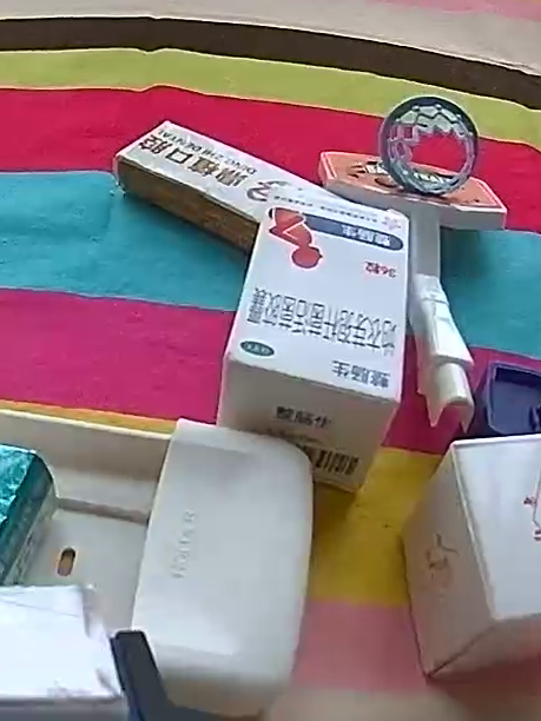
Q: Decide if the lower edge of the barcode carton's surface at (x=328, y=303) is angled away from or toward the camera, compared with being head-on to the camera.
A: Toward.
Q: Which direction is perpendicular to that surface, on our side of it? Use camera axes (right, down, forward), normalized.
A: x=0.13, y=-0.63, z=-0.77
